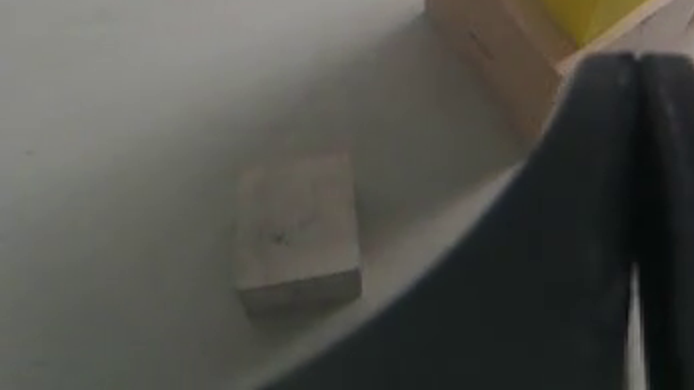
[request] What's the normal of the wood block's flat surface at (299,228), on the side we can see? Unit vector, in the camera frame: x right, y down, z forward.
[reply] (-0.05, -0.29, -0.96)
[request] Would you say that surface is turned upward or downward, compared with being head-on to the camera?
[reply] Upward.
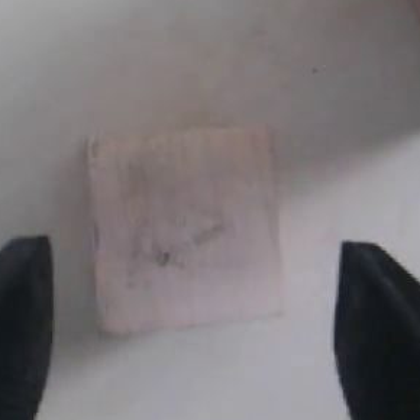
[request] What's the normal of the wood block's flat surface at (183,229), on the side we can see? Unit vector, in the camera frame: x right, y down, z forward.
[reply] (0.20, 0.10, -0.98)
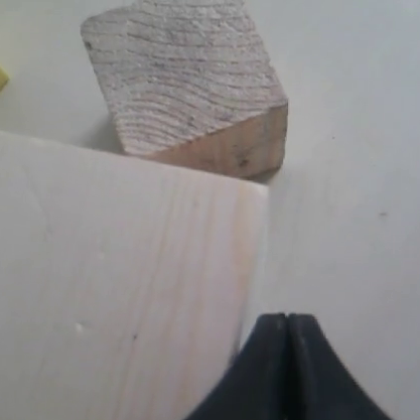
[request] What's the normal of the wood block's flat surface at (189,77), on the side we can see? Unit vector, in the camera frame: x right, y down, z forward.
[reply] (-0.15, -0.26, -0.96)
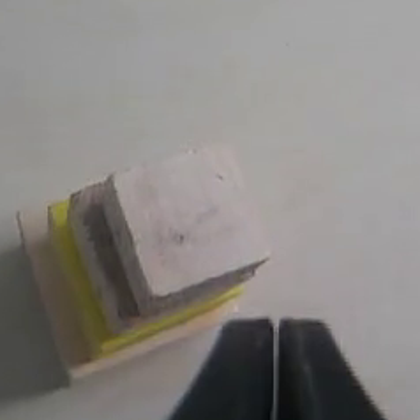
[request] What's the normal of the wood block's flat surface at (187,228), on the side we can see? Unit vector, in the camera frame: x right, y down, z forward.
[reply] (0.18, -0.24, -0.95)
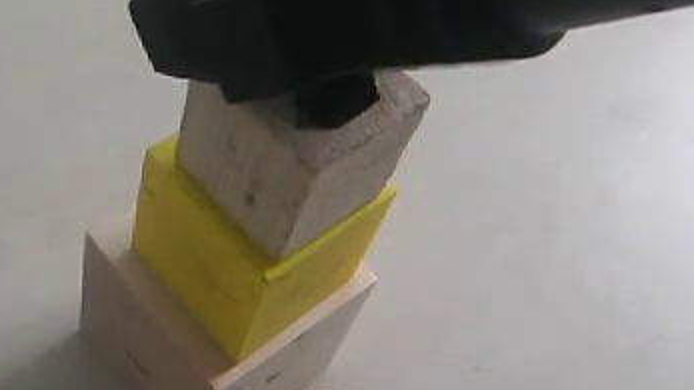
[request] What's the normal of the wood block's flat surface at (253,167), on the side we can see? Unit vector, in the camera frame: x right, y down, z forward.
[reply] (-0.65, 0.48, -0.59)
